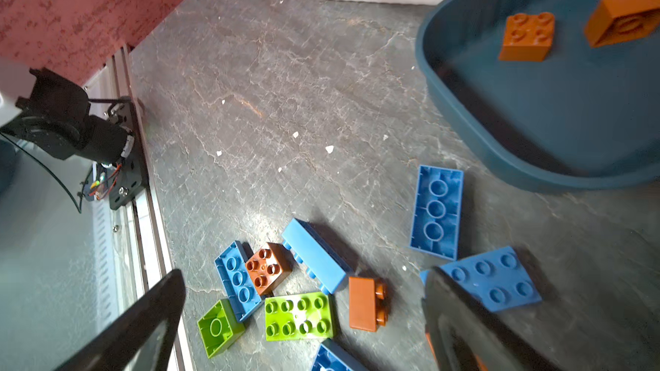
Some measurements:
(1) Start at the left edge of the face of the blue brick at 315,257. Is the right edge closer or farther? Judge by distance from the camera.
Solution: Closer
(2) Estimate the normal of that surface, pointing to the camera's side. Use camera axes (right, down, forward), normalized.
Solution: [-0.30, -0.26, -0.92]
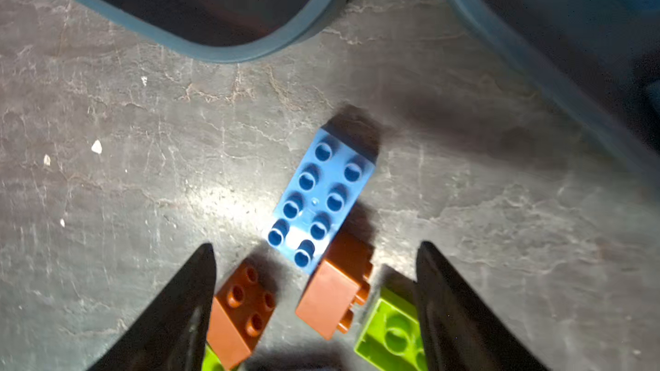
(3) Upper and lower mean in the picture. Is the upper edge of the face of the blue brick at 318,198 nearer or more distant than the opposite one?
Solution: Nearer
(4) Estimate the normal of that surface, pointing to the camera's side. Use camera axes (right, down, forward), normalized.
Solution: [-0.23, 0.30, -0.93]
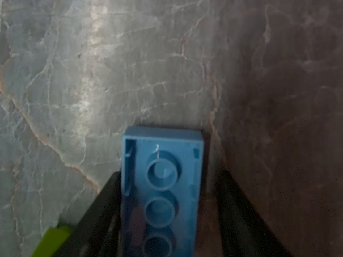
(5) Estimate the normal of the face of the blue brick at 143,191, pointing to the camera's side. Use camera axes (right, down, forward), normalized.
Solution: [-0.01, 0.31, -0.95]
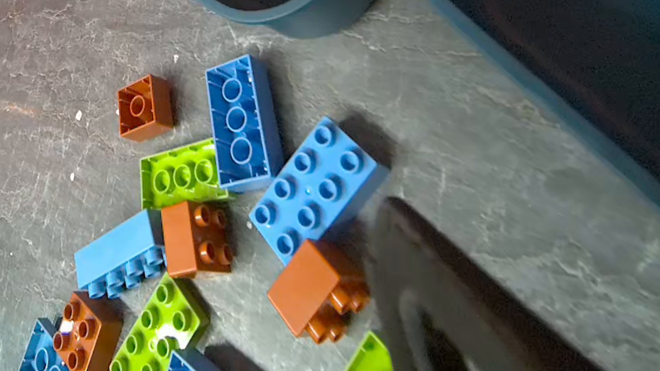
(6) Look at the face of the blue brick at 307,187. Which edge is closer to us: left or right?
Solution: Right
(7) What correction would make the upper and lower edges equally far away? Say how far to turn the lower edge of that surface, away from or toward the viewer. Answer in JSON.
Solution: {"turn": "away", "degrees": 6}
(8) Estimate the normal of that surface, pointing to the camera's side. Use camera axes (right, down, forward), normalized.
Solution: [-0.38, -0.10, -0.92]
